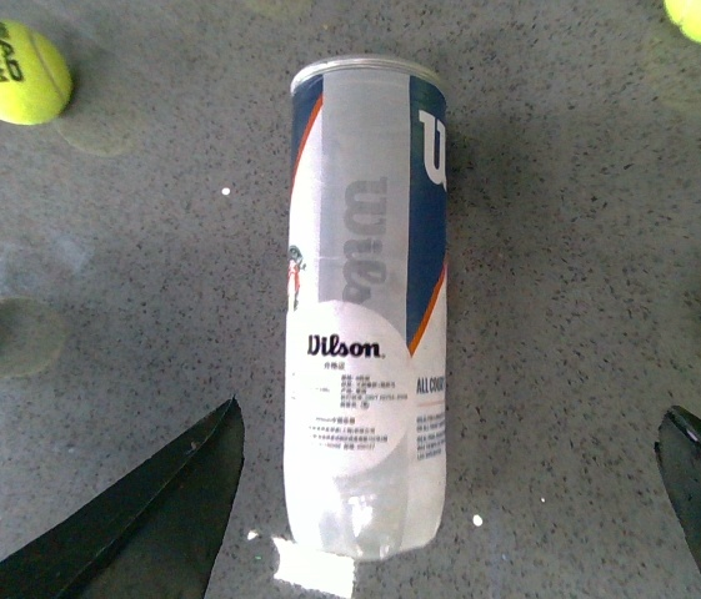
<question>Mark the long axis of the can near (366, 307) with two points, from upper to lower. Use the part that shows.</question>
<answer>(368, 56) and (366, 558)</answer>
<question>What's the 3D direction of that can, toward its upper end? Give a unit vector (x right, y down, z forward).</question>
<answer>[0.01, -1.00, 0.08]</answer>
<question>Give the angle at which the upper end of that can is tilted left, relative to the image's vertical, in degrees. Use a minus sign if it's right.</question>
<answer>0</answer>
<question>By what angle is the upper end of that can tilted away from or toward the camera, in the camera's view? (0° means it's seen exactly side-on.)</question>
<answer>away from the camera by 4°</answer>
